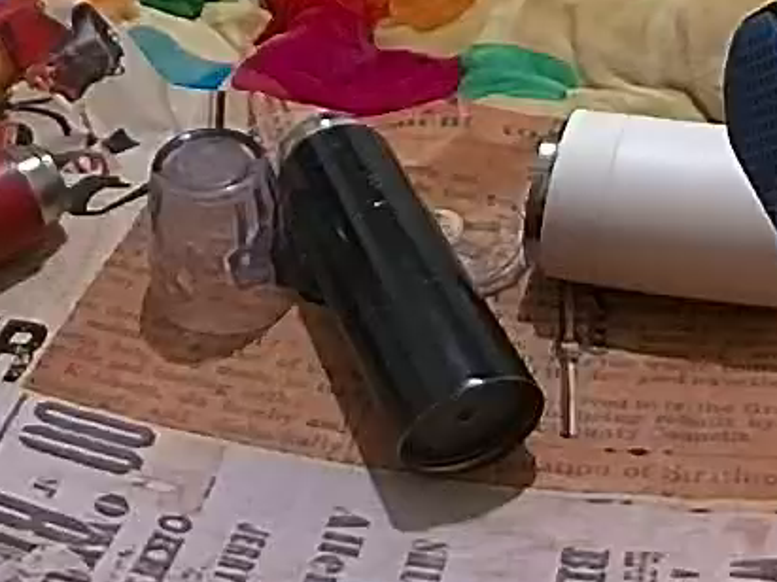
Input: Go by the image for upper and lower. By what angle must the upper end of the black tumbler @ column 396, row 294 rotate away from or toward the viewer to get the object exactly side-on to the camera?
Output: Turn it 42° toward the viewer.
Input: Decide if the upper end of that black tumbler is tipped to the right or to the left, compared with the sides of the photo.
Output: Left.
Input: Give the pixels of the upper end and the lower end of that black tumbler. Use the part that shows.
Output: column 298, row 127 and column 496, row 457
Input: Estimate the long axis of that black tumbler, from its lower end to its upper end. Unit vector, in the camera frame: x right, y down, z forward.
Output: [-0.37, -0.65, 0.66]
